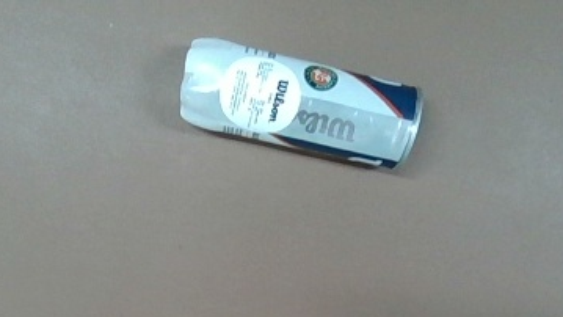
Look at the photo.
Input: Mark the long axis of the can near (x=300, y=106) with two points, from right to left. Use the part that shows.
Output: (x=416, y=136) and (x=182, y=77)
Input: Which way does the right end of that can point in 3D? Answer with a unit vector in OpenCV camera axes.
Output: x=0.97, y=0.23, z=0.06
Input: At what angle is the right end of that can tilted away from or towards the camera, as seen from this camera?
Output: Away from the camera by 4°.
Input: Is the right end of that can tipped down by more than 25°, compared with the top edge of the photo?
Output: No.
